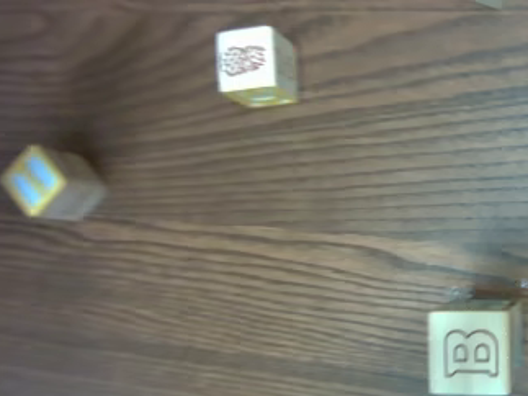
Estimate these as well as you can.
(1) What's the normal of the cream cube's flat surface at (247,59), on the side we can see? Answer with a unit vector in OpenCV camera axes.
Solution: (-0.48, -0.12, -0.87)
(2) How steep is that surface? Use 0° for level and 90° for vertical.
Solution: 0°
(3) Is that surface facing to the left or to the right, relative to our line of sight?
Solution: to the left
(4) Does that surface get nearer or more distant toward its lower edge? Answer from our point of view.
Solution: nearer
